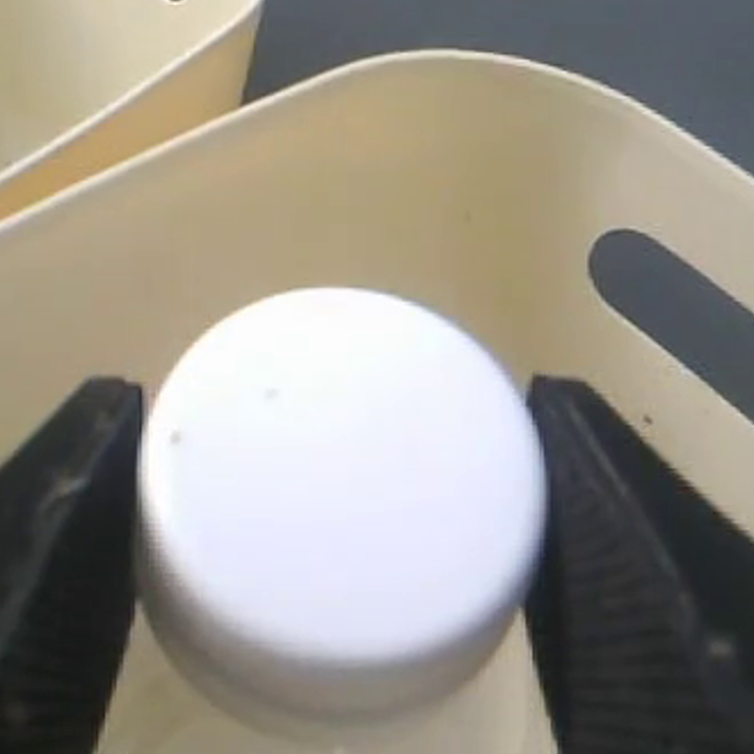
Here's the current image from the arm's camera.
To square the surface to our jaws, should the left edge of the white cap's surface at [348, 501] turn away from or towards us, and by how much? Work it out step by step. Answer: Normal (right, down, forward): (0.14, -0.54, -0.83)
Line between the fingertips: (1.00, 0.01, 0.05)
Result: Turn it 5 degrees away from us
